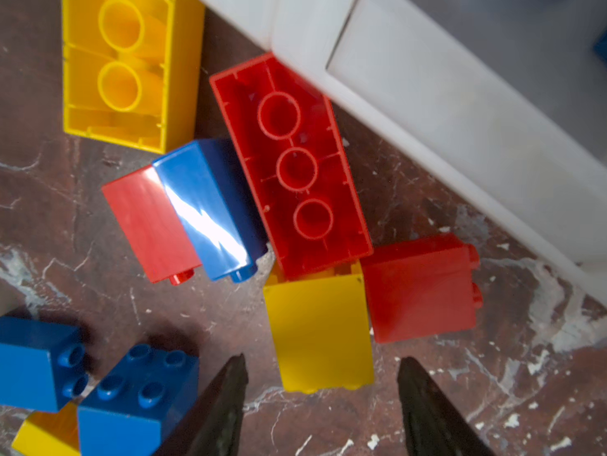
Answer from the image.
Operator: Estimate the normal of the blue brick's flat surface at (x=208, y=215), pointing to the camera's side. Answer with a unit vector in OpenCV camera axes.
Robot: (-0.10, 0.32, -0.94)
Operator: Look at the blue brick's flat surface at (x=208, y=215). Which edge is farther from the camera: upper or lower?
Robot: Lower.
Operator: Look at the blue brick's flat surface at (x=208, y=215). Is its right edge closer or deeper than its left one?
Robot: Closer.
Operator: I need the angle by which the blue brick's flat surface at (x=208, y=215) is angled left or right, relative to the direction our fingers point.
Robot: 4° left.
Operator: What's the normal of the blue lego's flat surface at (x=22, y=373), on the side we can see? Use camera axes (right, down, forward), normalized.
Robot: (-0.10, 0.31, -0.95)
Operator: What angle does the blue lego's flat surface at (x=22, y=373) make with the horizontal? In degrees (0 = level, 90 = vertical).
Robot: 0°.
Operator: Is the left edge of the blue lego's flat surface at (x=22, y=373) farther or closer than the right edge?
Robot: Farther.
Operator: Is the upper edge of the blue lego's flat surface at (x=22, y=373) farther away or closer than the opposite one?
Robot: Closer.
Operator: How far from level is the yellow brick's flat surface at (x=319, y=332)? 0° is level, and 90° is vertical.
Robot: 0°.
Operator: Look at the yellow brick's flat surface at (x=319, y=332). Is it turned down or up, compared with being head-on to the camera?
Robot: Down.
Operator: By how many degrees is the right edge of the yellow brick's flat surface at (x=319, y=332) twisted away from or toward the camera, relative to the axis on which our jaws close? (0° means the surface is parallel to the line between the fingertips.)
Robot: 3° toward.
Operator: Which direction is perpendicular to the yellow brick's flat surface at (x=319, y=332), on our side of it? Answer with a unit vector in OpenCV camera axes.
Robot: (-0.10, 0.31, -0.94)
